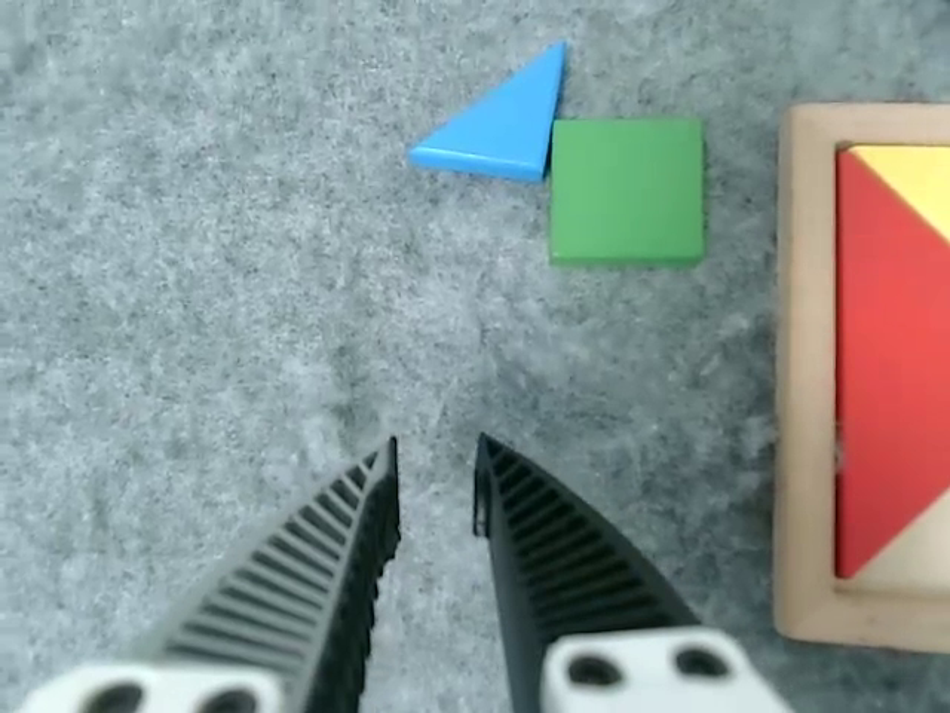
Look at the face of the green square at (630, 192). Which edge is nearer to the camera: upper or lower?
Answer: The lower edge
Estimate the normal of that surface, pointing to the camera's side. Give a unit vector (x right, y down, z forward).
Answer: x=-0.07, y=-0.08, z=-0.99
